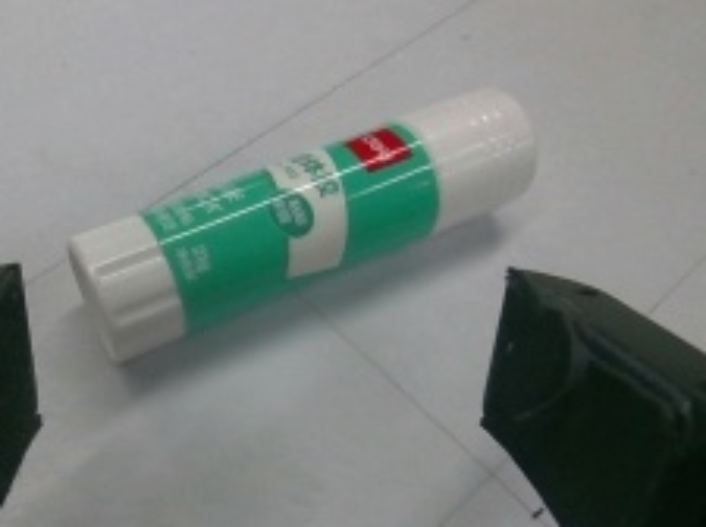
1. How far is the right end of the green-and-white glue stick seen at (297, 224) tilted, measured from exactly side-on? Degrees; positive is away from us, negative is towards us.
25
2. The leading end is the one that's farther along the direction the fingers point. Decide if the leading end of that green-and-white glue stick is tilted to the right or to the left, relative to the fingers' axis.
Right.
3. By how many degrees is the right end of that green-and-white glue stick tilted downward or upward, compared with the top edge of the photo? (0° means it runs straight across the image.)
Up by 21 degrees.
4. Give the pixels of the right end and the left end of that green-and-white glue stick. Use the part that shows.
(532, 132) and (88, 307)
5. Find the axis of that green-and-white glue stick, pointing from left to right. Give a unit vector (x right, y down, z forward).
x=0.84, y=-0.34, z=0.43
